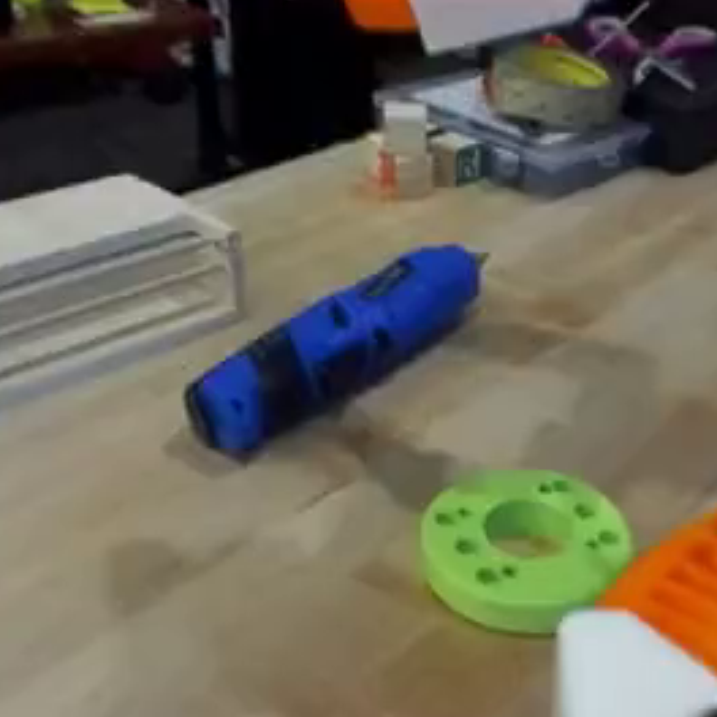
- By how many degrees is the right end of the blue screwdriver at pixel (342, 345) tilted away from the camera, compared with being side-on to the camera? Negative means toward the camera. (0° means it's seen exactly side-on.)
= 37
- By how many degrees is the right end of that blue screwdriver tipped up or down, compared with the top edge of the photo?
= 32 degrees up
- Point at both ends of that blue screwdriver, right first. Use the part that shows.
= (484, 256) and (196, 437)
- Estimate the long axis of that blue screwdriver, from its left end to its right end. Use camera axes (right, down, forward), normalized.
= x=0.67, y=-0.44, z=0.59
